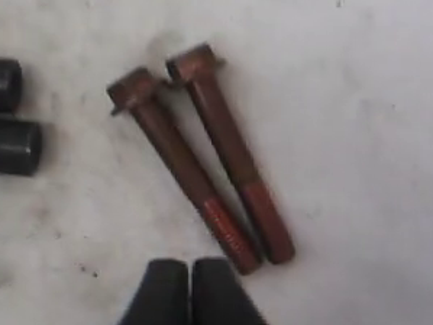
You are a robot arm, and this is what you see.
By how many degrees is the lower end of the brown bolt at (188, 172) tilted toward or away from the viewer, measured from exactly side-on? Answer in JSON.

{"direction": "away", "degrees": 6}

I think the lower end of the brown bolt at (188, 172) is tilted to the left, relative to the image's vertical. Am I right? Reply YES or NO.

NO

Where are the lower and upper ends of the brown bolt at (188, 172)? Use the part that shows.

(253, 270) and (125, 75)

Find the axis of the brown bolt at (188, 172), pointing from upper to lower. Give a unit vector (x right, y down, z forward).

x=0.55, y=0.83, z=0.10

